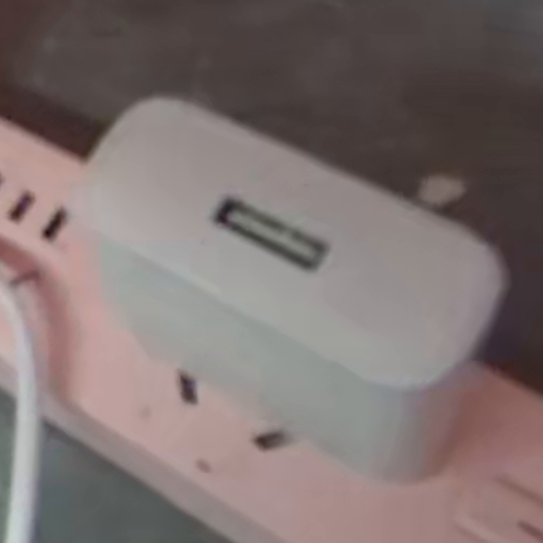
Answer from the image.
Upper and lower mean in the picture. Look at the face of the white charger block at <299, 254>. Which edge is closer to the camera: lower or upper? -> lower
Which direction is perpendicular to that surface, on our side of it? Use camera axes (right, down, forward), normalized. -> (0.00, -0.31, -0.95)
